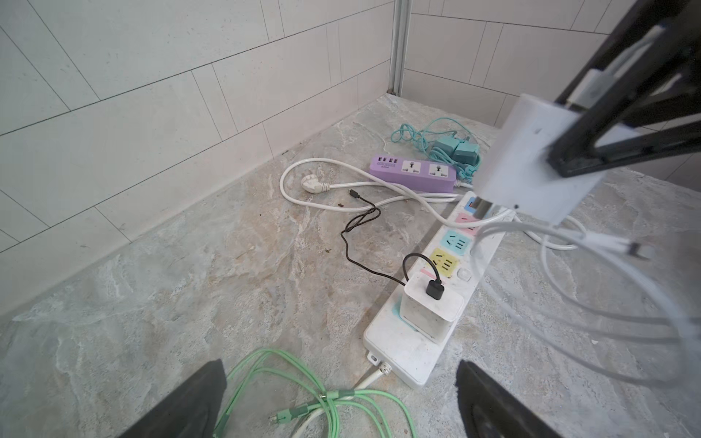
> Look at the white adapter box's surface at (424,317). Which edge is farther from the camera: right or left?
Left
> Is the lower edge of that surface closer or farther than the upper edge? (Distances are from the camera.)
Farther
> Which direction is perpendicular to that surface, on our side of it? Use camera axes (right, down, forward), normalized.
(-0.64, 0.56, -0.53)
